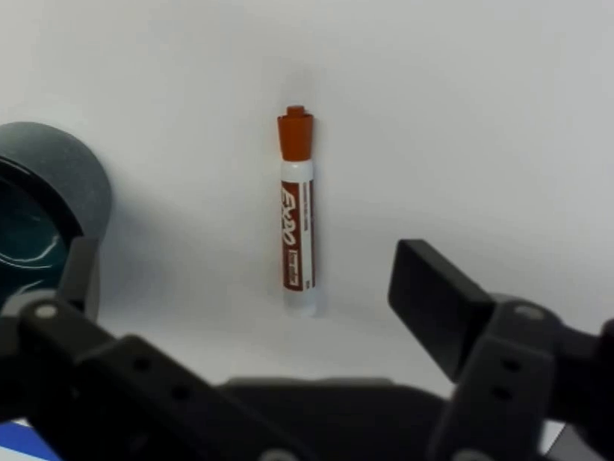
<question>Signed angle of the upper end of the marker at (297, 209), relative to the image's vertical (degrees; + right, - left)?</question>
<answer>-1</answer>
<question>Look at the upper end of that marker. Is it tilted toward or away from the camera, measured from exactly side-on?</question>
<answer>toward</answer>
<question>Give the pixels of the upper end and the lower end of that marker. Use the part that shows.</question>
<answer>(295, 106) and (299, 314)</answer>
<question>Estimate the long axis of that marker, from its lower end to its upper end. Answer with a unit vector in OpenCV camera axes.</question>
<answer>[0.00, -0.91, -0.41]</answer>
